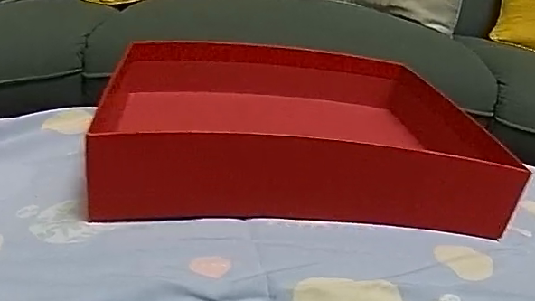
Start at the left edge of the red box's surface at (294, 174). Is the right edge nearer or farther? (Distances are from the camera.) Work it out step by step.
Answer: Normal (right, down, forward): (0.13, 0.38, -0.92)
Result: Farther
